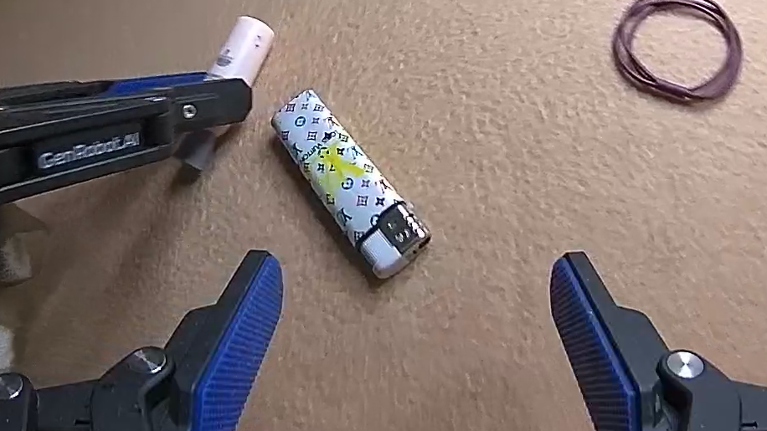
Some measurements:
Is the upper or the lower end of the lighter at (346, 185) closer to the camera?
the lower end
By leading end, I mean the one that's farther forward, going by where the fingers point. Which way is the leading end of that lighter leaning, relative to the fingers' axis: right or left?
left
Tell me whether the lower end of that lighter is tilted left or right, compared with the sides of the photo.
right
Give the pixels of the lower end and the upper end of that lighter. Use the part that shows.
(407, 266) and (286, 102)
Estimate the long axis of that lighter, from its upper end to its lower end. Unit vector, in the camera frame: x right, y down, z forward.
(0.55, 0.72, -0.41)
